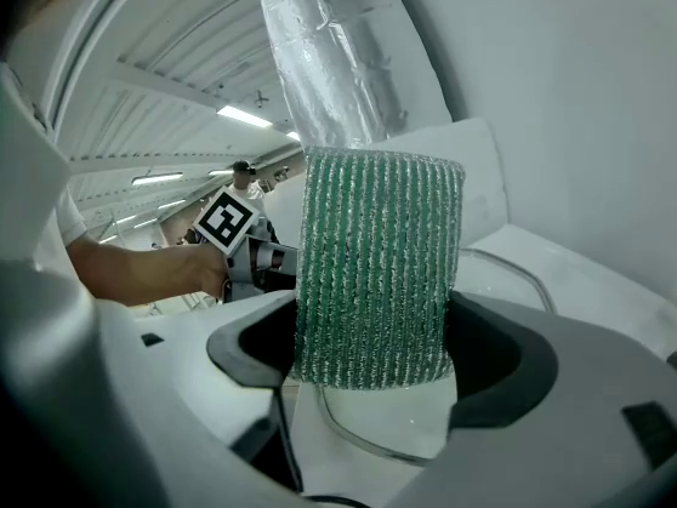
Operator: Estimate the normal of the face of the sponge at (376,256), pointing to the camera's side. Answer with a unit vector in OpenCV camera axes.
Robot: x=-0.08, y=0.07, z=-0.99
